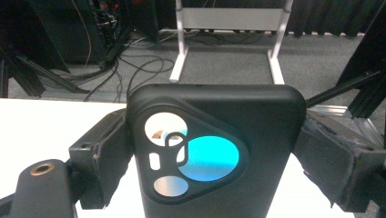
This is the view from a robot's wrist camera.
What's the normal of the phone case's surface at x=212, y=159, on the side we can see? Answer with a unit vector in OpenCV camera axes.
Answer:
x=0.02, y=0.38, z=-0.92
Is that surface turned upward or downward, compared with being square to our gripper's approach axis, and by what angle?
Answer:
5° downward.
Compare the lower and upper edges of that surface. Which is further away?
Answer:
The lower edge.
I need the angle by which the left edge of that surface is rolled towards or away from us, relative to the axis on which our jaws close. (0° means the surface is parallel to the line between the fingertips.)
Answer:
1° towards us.
